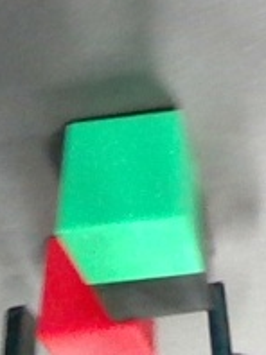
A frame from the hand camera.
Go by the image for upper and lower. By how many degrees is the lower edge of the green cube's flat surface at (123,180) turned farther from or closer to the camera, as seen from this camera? closer to the camera by 35 deg
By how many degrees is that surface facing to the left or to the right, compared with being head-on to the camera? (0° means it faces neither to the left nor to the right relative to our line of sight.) to the left by 12 deg
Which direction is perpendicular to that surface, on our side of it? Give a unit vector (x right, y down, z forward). (-0.17, -0.57, -0.80)
